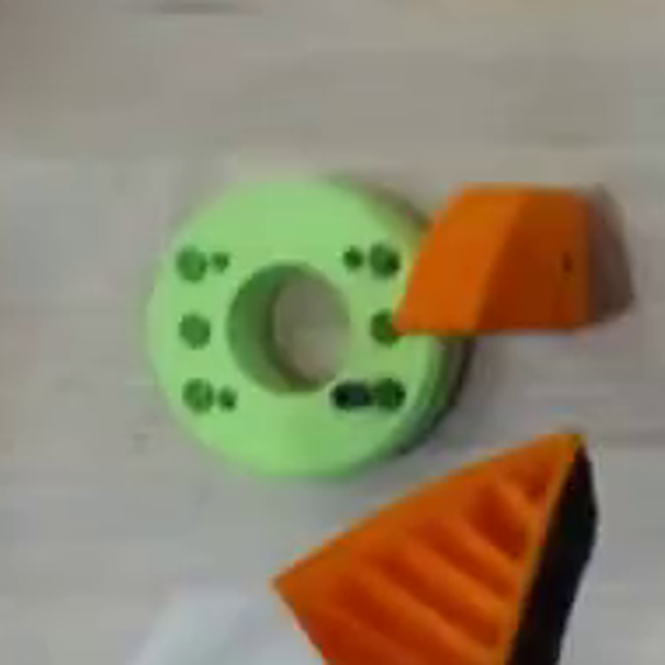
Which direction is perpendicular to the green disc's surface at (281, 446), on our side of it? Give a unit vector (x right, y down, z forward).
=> [-0.48, 0.01, -0.88]
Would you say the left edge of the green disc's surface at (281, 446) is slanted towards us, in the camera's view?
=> No.
